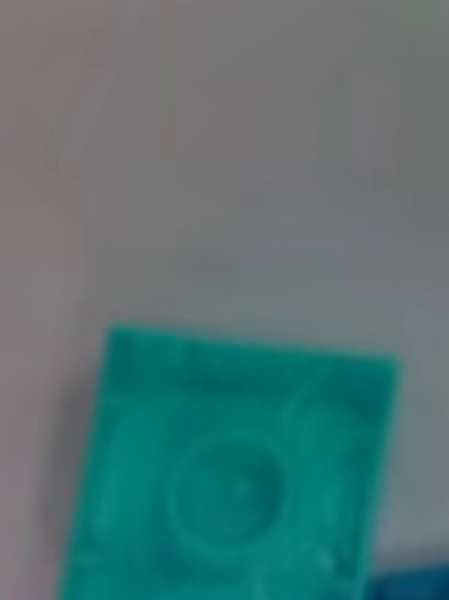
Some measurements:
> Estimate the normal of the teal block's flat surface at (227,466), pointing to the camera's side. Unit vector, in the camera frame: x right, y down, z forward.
(-0.17, -0.03, -0.98)
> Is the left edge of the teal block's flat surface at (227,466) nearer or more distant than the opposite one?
More distant
